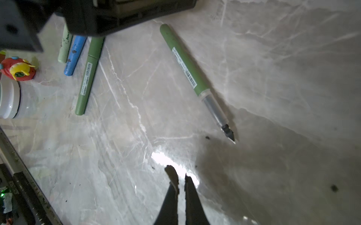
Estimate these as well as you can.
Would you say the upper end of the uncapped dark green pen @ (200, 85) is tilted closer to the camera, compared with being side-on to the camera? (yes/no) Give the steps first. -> Ends: upper (162, 23); lower (235, 143)
Axis, lower to upper (right, down, forward): (-0.49, -0.85, 0.21)
Result: No.
